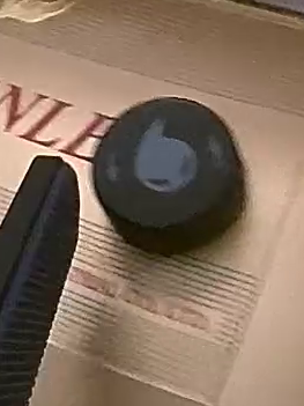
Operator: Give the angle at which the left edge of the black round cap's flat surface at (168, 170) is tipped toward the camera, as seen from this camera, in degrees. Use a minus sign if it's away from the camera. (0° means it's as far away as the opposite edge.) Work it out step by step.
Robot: Normal (right, down, forward): [-0.21, -0.29, -0.93]
Result: -11
